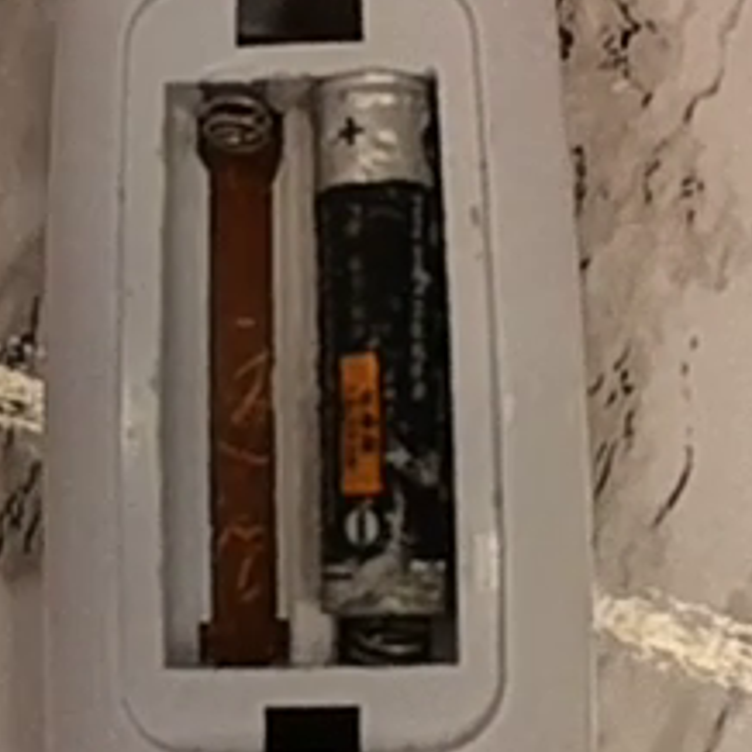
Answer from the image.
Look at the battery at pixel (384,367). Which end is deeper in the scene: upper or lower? Upper.
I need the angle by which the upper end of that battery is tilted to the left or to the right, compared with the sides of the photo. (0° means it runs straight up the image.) 2° left.
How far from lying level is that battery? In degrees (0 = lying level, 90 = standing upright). 0°.
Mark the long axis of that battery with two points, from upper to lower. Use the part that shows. (371,71) and (393,663)
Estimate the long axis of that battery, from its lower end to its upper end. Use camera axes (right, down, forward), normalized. x=-0.03, y=-0.99, z=0.16
